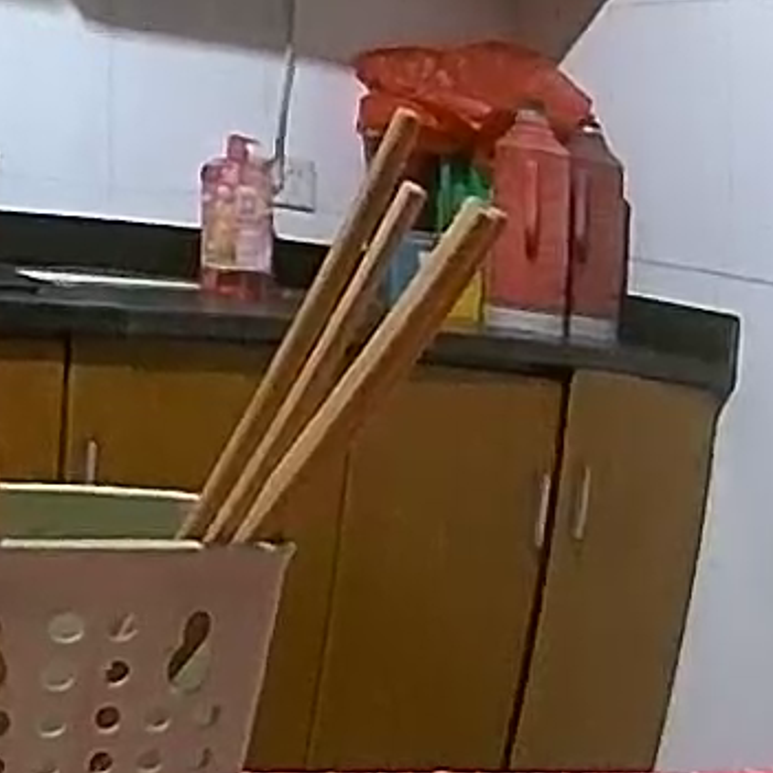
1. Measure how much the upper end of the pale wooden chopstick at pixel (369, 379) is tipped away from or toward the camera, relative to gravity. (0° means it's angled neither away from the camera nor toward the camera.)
0 degrees
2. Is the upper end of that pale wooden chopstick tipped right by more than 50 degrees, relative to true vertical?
no
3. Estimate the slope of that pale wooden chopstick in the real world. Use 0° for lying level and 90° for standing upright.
57 degrees
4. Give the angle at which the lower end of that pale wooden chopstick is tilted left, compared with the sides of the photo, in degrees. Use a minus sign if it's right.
39
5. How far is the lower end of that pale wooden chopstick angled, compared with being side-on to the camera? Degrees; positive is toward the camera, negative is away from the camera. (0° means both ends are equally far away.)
-3
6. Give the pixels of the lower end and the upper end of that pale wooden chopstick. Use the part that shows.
(233, 543) and (498, 212)
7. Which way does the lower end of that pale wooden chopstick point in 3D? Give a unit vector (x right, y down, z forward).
(-0.65, 0.76, 0.05)
